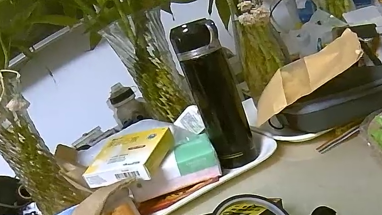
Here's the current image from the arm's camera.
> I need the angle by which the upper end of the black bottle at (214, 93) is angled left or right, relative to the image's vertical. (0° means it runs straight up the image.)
Left by 21 deg.
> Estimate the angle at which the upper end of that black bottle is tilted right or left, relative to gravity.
Right by 1 deg.
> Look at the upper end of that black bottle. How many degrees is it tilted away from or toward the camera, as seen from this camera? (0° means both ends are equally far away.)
Toward by 13 deg.
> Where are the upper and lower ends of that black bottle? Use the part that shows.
(187, 23) and (241, 166)
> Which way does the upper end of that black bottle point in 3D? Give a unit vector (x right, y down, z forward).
(-0.36, -0.91, -0.23)
